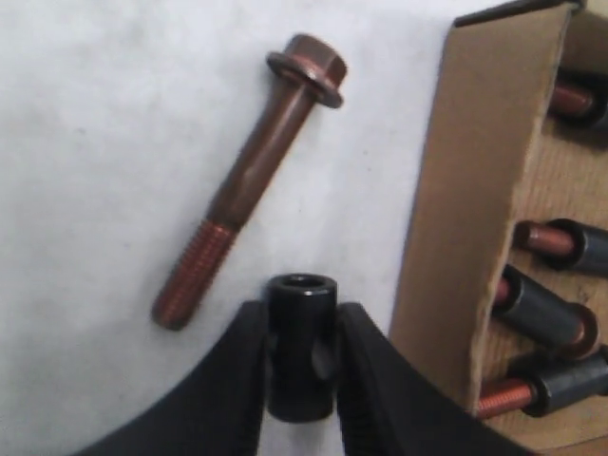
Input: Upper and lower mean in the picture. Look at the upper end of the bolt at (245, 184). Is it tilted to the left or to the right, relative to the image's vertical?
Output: Right
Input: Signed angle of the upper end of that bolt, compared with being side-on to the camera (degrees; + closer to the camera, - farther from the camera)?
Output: 4
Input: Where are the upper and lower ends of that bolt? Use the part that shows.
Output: (325, 43) and (163, 327)
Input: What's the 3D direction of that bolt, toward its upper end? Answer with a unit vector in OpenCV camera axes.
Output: (0.50, -0.86, -0.07)
